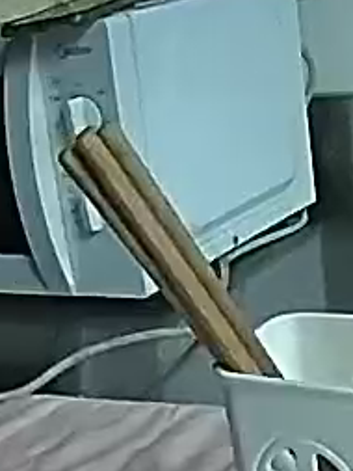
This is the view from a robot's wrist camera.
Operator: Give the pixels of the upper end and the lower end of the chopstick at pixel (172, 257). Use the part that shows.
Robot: (82, 131) and (264, 384)
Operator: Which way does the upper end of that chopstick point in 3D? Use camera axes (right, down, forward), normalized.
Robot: [-0.57, -0.80, -0.20]
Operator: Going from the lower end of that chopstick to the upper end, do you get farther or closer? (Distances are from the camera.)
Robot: closer
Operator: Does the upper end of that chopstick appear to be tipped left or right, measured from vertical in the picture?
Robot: left
